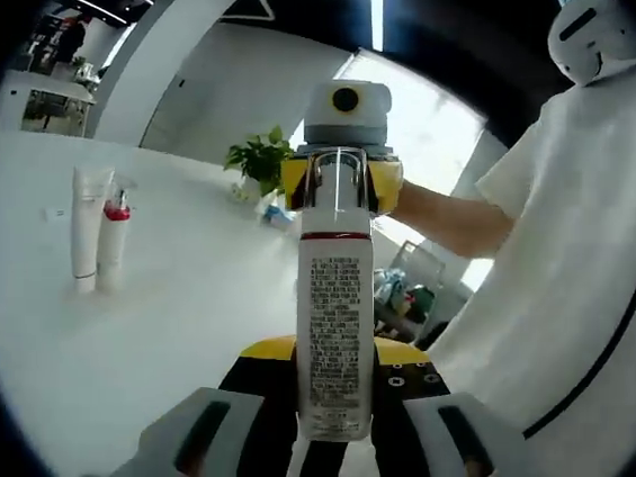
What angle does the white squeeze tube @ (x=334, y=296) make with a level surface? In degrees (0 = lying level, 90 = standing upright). 52°
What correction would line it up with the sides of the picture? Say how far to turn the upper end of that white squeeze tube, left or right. 0°
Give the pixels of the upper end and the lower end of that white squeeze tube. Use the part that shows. (x=336, y=148) and (x=334, y=441)
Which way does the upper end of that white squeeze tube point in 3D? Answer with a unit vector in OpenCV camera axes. (0.02, -0.98, 0.18)
